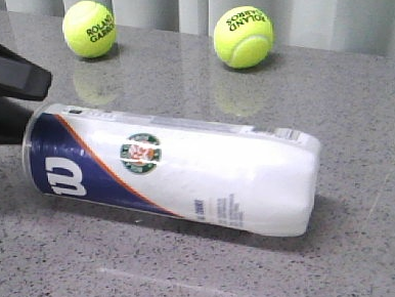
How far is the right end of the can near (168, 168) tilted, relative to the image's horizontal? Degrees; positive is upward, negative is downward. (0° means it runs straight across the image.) -10
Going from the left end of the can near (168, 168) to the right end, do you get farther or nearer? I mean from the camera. Nearer
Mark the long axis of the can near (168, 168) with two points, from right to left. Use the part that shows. (315, 195) and (23, 141)
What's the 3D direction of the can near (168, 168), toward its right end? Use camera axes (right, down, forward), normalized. [0.95, 0.16, -0.26]
